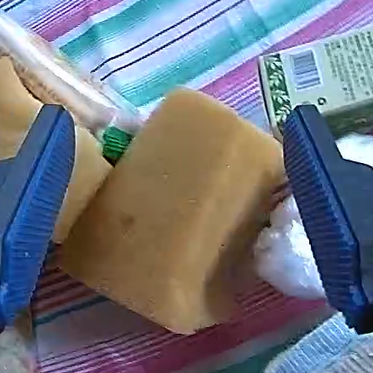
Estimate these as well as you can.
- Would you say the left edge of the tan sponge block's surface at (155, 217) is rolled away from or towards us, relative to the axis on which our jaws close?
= away from us
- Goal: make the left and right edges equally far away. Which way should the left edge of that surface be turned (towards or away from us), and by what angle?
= turn it towards us by 34 deg
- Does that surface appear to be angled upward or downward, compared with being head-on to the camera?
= upward
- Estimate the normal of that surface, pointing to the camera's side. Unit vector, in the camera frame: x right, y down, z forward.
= [-0.50, -0.24, -0.83]
